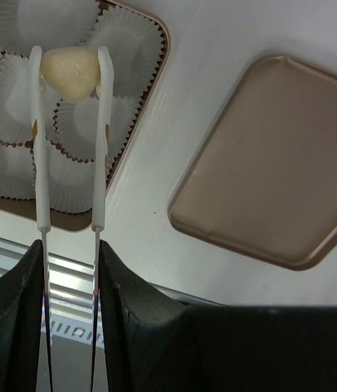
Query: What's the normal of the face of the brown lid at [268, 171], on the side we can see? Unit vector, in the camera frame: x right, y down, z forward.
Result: x=0.21, y=0.48, z=-0.85
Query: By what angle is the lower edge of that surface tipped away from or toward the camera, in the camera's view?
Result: 28 degrees away from the camera.
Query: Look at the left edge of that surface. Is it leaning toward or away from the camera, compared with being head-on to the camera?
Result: Toward the camera.
